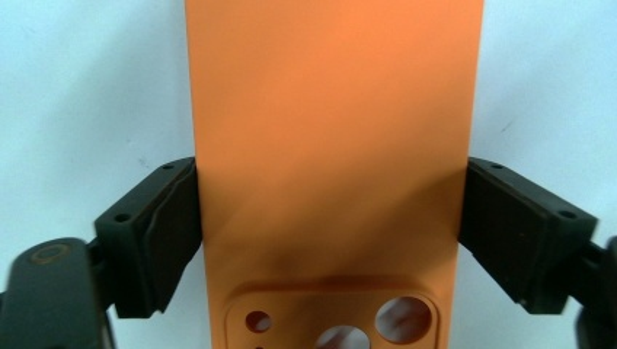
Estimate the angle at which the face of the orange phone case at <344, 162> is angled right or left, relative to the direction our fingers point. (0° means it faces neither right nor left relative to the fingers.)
1° right
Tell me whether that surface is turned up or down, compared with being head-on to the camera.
down
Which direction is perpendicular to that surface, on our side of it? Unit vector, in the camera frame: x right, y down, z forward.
x=0.01, y=0.21, z=-0.98
